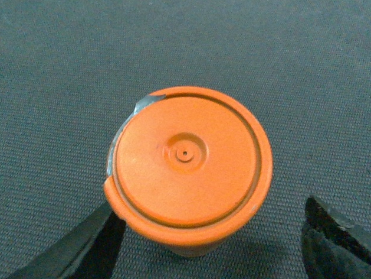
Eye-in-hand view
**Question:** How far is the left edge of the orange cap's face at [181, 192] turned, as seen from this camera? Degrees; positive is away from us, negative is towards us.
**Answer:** 4

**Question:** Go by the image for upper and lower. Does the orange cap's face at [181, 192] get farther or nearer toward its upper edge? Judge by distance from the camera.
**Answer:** farther

